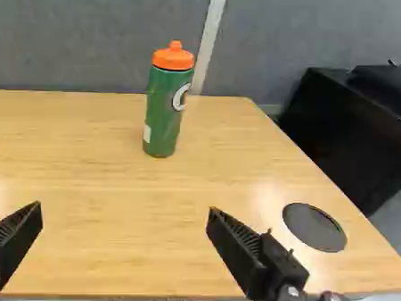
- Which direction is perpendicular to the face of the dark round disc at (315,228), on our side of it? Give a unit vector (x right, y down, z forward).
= x=0.23, y=-0.79, z=-0.57
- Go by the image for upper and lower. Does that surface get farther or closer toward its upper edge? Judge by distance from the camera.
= Farther
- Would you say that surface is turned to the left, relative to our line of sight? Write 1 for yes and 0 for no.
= 0
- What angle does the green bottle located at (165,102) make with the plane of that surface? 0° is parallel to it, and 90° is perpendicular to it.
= 86 deg
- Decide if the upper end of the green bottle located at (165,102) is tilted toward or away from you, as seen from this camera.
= Toward
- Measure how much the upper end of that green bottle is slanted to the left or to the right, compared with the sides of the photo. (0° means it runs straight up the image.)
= 11 deg right
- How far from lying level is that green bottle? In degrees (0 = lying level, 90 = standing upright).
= 87 deg
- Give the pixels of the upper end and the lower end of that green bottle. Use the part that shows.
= (177,40) and (155,156)
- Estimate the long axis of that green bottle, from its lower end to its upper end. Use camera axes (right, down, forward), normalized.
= x=0.26, y=-0.81, z=-0.52
